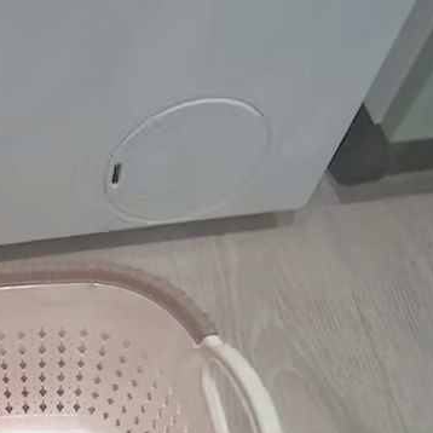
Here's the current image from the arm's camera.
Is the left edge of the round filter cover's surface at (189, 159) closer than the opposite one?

Yes.

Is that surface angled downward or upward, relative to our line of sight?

Down.

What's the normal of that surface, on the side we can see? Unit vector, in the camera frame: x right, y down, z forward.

[0.25, 0.78, -0.58]

